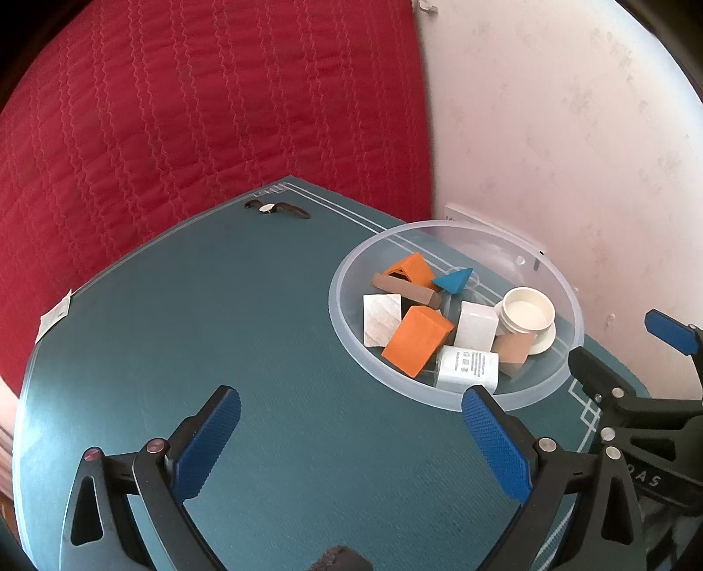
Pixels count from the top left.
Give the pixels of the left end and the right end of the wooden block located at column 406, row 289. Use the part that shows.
column 372, row 278 and column 441, row 301
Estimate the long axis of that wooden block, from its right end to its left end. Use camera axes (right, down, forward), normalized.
x=-0.75, y=-0.27, z=0.60
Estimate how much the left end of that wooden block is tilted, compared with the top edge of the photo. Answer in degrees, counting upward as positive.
19
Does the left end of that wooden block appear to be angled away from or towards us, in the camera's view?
away from us
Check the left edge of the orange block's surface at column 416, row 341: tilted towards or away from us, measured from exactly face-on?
away from us
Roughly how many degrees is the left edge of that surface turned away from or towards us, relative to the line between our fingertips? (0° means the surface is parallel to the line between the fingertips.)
away from us by 29 degrees
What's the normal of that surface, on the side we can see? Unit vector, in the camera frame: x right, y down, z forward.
x=-0.49, y=-0.06, z=-0.87
